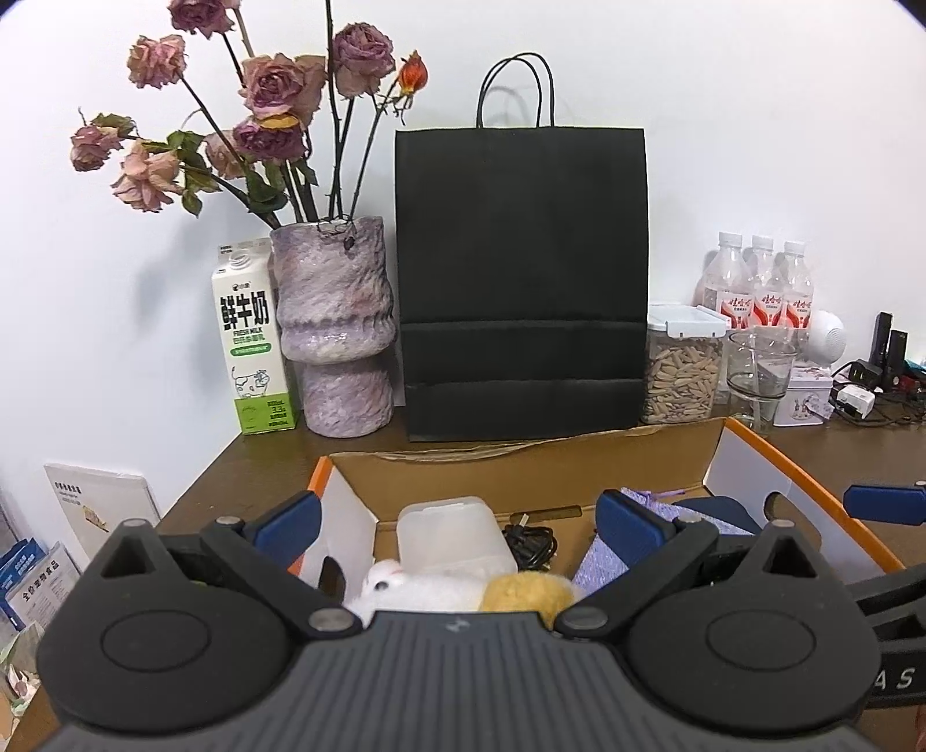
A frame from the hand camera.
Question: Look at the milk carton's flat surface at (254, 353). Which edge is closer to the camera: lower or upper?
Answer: upper

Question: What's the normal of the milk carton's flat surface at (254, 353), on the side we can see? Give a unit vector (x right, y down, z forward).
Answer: (0.22, 0.30, -0.93)

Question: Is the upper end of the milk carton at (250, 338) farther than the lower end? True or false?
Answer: false

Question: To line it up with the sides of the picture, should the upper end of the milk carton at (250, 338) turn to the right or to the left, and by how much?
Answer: turn it right by 11 deg

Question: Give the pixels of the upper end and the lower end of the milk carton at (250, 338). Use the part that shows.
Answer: (235, 242) and (271, 433)

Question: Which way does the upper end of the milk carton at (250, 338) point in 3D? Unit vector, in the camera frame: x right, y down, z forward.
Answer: (-0.08, -0.95, -0.31)

